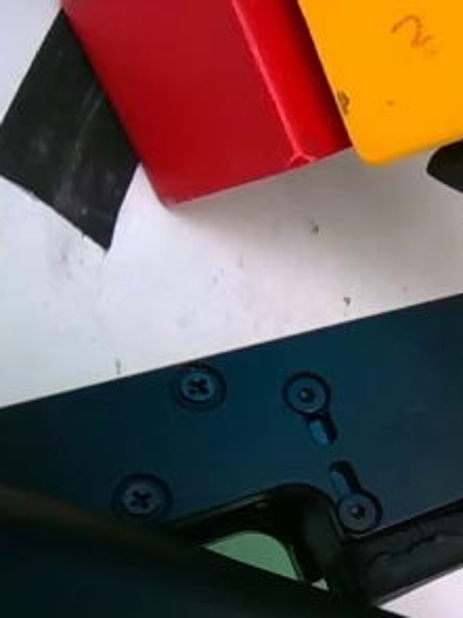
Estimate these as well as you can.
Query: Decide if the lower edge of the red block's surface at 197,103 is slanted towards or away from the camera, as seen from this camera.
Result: away
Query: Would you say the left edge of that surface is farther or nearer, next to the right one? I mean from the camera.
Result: farther
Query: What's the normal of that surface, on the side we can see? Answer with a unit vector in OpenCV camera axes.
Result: [-0.63, 0.36, -0.69]
